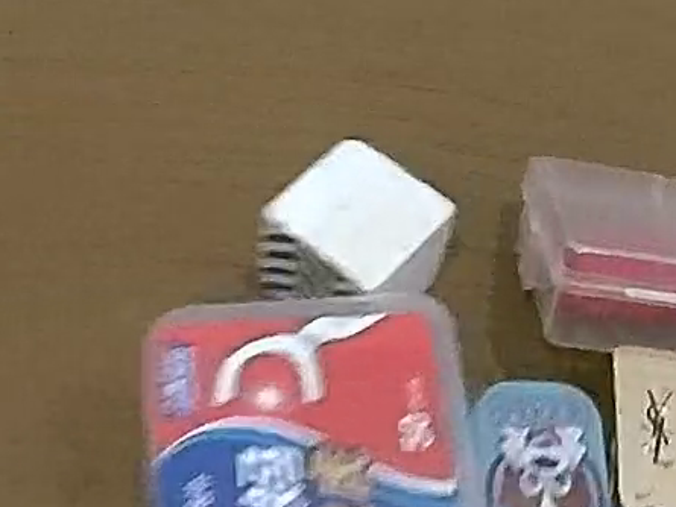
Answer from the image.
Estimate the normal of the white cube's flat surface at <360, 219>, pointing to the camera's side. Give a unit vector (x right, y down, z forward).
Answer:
(0.11, -0.54, -0.84)
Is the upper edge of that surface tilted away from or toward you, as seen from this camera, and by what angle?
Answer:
away by 35 degrees
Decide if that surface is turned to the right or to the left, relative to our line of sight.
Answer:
right
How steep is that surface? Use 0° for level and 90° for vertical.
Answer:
1 degree
